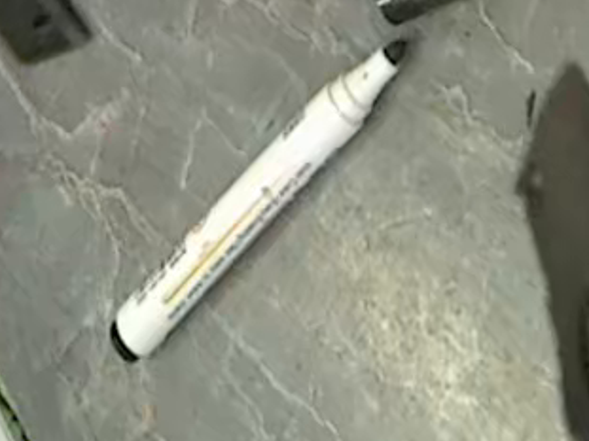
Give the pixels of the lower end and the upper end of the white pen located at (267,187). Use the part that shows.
(116,350) and (407,37)
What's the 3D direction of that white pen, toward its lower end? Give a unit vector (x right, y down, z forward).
x=-0.65, y=0.57, z=0.50
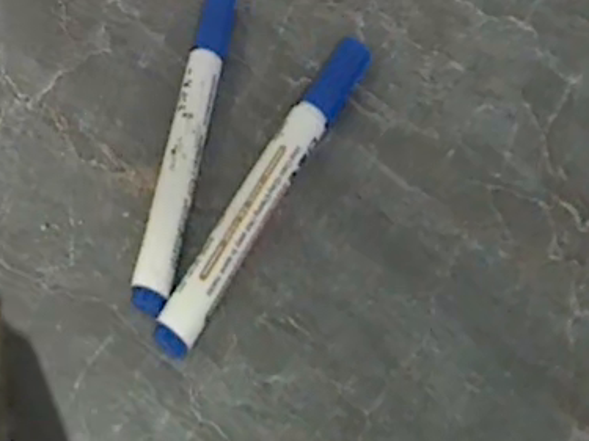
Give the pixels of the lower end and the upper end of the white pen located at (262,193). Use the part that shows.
(160,349) and (361,41)
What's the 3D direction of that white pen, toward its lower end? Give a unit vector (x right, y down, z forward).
x=-0.54, y=0.77, z=-0.34
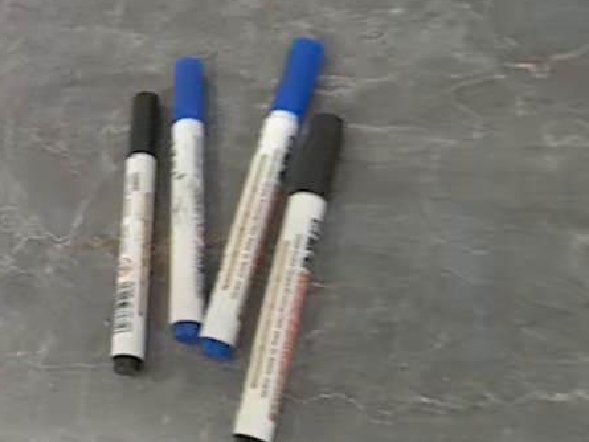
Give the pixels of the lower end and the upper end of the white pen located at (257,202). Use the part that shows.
(209,355) and (309,38)
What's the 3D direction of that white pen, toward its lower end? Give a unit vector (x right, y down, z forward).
x=-0.26, y=0.89, z=-0.37
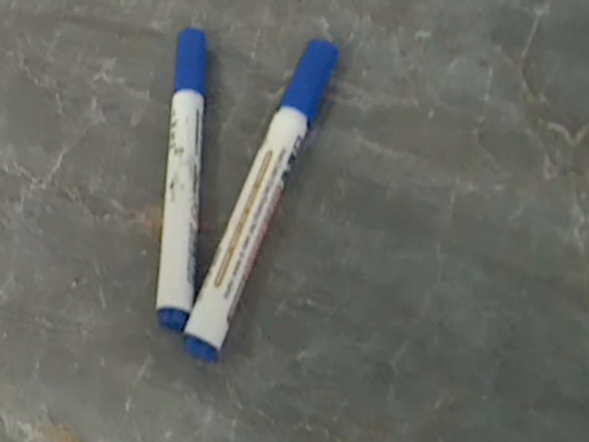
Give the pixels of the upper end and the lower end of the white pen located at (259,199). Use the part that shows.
(326,40) and (193,356)
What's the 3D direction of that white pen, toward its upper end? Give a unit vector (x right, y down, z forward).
x=0.36, y=-0.87, z=0.34
